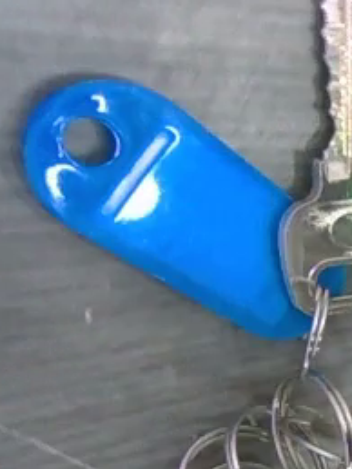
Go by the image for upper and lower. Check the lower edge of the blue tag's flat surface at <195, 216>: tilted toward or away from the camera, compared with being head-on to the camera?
Away

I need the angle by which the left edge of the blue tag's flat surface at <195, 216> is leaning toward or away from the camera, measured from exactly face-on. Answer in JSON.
{"direction": "toward", "degrees": 25}

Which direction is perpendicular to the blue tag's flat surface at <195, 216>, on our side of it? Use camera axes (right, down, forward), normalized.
x=0.40, y=0.21, z=-0.89

